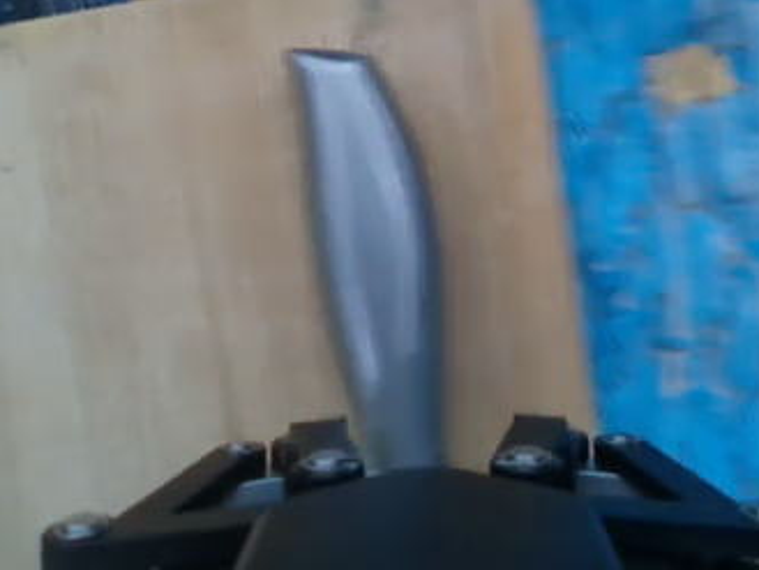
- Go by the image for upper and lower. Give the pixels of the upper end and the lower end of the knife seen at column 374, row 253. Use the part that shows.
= column 343, row 43 and column 406, row 471
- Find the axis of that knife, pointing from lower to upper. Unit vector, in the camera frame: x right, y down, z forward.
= (-0.15, -0.97, -0.21)
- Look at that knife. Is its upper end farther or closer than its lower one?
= Closer
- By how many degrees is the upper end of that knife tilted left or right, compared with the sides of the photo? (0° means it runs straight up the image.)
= 8 degrees left
